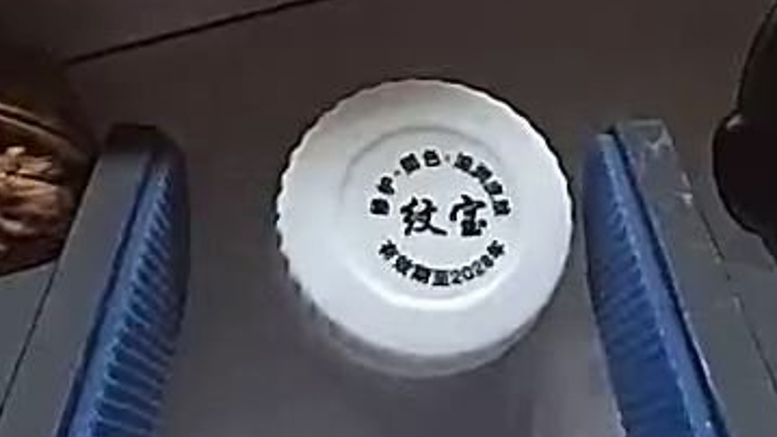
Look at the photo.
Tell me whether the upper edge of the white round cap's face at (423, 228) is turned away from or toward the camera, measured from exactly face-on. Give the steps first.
Normal (right, down, forward): (0.13, -0.27, -0.95)
Result: away

